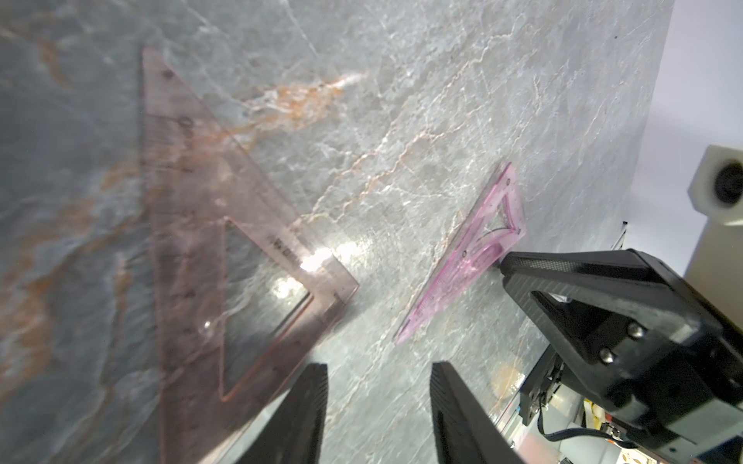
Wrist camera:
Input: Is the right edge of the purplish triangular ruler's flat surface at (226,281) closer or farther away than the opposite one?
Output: farther away
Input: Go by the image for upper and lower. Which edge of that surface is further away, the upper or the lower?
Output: the lower edge
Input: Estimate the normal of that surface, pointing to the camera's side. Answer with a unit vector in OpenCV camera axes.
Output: x=0.60, y=0.24, z=-0.76
